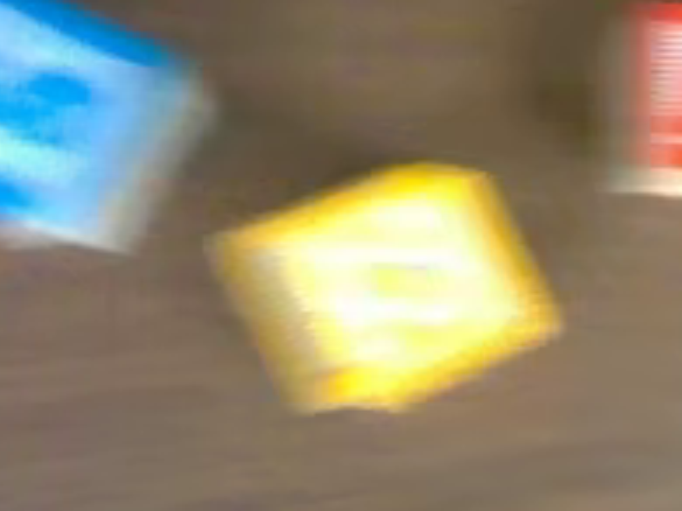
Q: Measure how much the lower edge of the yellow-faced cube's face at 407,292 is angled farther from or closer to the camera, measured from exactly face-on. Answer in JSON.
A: {"direction": "closer", "degrees": 3}
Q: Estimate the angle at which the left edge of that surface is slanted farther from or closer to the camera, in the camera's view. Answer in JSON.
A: {"direction": "farther", "degrees": 1}
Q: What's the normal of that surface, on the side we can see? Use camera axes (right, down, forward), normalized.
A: x=-0.06, y=-0.07, z=-1.00
